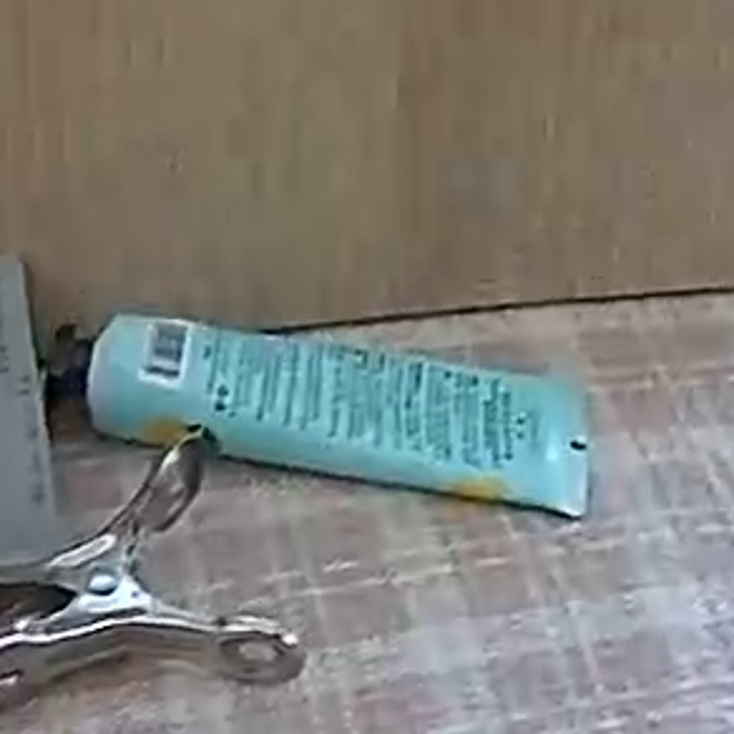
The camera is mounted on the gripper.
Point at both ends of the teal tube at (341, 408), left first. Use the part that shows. (85, 369) and (598, 452)
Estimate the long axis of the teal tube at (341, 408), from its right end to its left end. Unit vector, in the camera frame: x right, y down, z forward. (-0.96, -0.17, -0.22)
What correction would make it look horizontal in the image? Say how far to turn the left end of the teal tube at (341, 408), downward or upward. turn it downward by 9°
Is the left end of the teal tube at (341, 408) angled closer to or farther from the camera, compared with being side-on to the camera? closer to the camera
